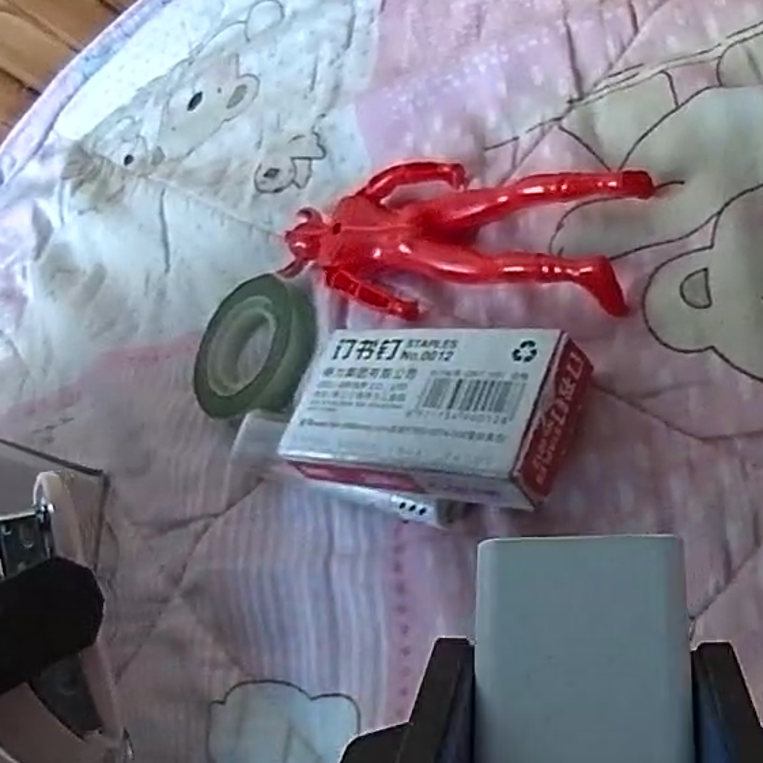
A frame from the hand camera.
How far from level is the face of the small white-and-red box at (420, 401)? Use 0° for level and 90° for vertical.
13 deg.
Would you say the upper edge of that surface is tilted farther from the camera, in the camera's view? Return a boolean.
True
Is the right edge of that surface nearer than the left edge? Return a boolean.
True
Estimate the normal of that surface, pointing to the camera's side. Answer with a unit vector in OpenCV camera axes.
(-0.54, -0.53, -0.65)
